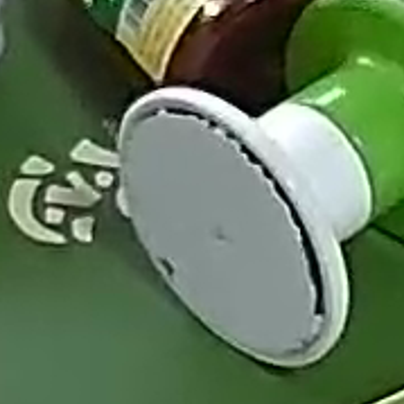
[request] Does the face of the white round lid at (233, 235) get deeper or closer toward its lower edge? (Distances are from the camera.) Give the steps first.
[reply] Normal (right, down, forward): x=-0.72, y=0.46, z=-0.51
Result: deeper
